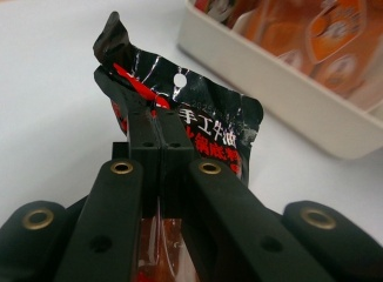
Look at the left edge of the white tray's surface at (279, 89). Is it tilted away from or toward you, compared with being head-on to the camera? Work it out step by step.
Normal (right, down, forward): (-0.60, 0.56, -0.57)
Result: away from me
